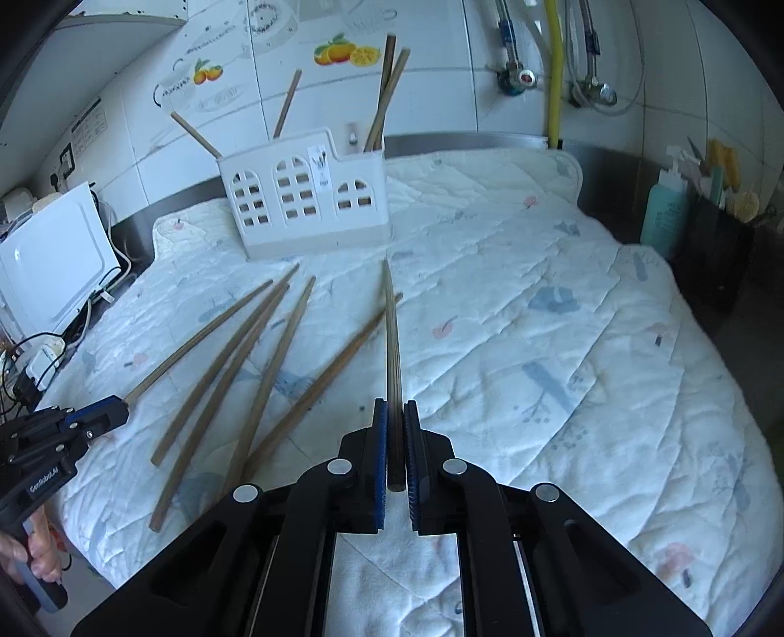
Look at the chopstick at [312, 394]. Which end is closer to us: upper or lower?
lower

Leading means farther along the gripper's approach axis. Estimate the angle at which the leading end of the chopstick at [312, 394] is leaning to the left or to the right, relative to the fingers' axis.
34° right

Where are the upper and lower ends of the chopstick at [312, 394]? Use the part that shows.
[386, 310] and [241, 478]

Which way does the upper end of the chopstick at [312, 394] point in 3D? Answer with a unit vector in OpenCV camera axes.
[0.49, -0.59, 0.64]

